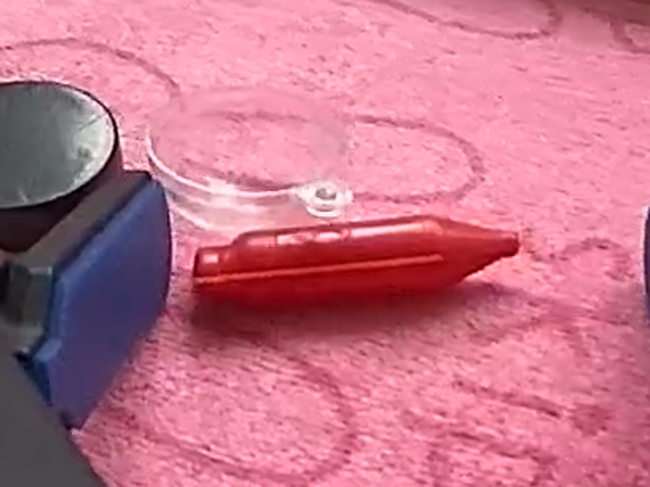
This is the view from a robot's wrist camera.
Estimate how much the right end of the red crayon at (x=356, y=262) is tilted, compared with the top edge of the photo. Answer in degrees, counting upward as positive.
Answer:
5
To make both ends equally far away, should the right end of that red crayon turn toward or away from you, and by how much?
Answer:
Turn it toward me by 3°
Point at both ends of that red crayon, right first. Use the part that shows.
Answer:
(x=519, y=245) and (x=193, y=275)
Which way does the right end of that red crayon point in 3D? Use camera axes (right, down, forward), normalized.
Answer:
[1.00, -0.09, 0.03]
